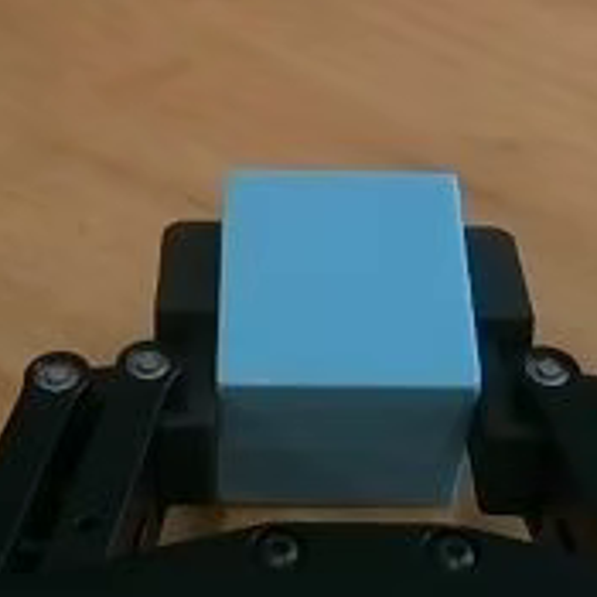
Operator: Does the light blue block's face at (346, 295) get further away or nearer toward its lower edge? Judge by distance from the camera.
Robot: Nearer
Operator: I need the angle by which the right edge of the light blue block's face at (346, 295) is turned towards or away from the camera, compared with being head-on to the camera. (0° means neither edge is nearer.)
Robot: 5° away from the camera
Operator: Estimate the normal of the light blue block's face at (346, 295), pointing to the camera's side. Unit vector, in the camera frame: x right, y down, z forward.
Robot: x=0.05, y=-0.55, z=-0.84
